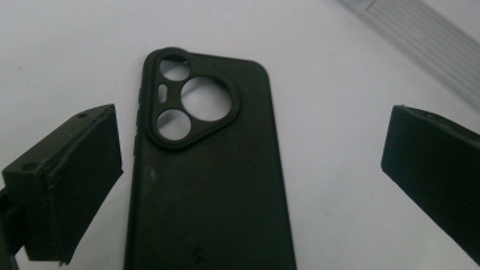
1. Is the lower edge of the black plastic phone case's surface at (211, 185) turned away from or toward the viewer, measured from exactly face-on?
Toward the viewer.
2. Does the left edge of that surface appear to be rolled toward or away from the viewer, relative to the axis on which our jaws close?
Toward the viewer.
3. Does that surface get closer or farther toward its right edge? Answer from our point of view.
Farther.
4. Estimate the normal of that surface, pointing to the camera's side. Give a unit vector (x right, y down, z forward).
(0.32, -0.38, -0.87)
